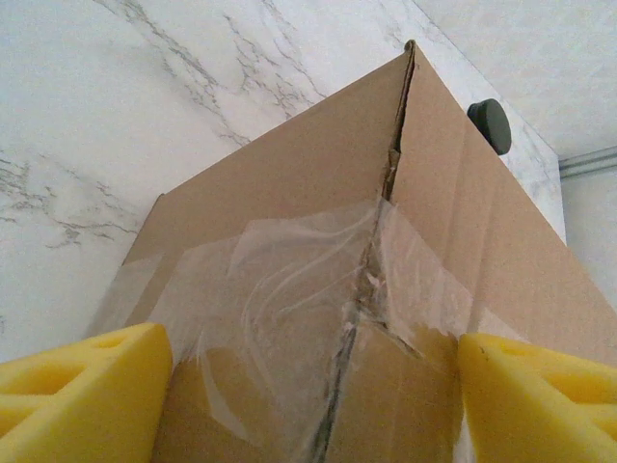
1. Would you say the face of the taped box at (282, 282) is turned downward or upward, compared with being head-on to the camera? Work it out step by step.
Normal (right, down, forward): (-0.67, -0.48, -0.56)
Result: up
